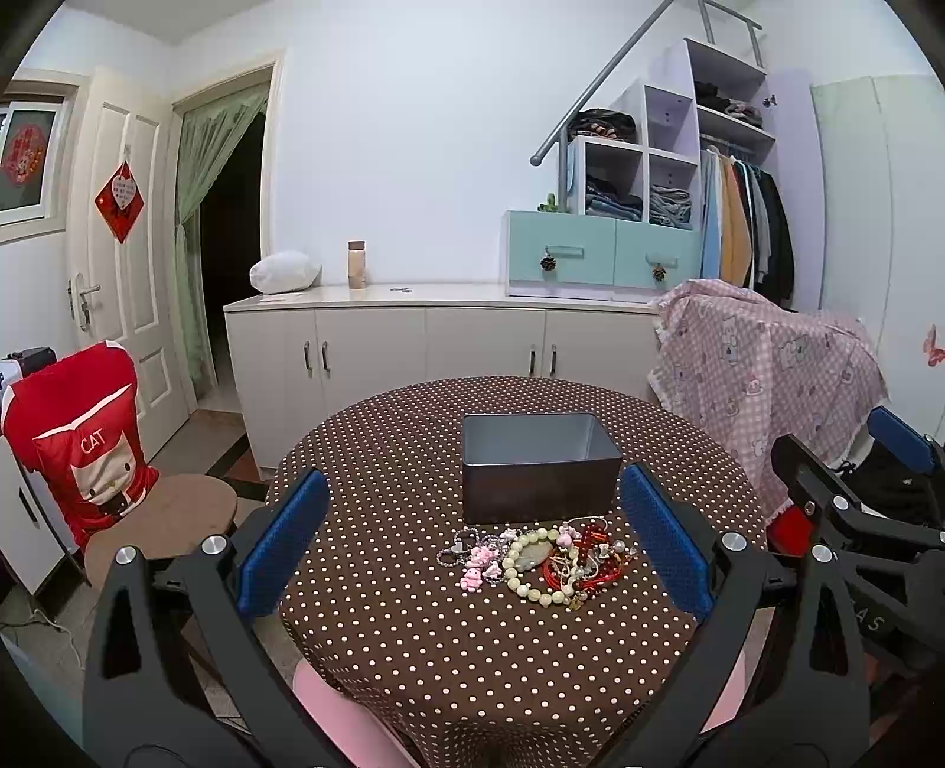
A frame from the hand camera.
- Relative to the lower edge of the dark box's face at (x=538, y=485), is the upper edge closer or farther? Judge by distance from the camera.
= closer
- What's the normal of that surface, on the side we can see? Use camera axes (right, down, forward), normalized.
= [0.04, 0.37, -0.93]
